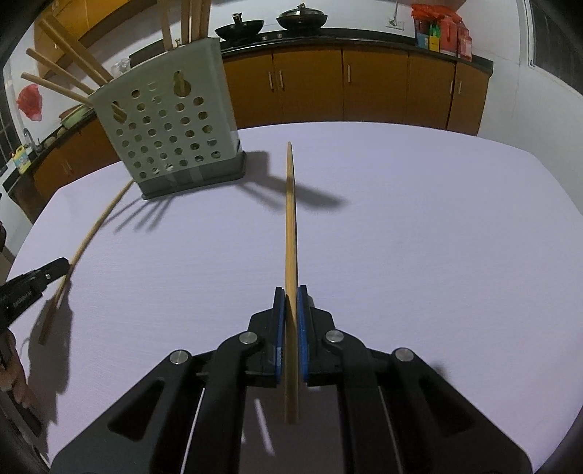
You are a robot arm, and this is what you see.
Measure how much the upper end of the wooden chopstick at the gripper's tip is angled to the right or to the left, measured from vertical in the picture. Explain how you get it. Ends: upper (290, 142); lower (292, 423)
Result: 0 degrees
